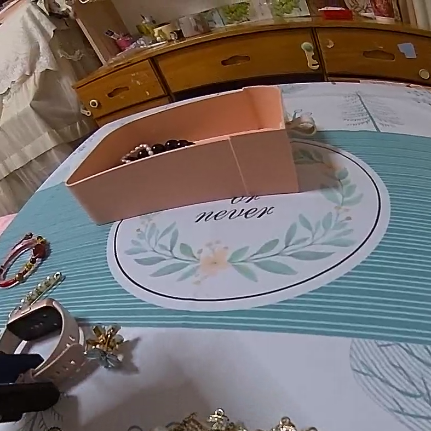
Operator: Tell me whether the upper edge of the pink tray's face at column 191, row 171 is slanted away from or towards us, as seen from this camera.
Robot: Towards
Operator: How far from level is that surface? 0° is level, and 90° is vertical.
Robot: 90°
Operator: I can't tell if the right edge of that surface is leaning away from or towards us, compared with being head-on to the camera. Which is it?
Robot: Towards
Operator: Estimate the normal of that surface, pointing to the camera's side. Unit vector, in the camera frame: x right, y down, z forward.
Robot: [-0.15, 0.60, -0.78]
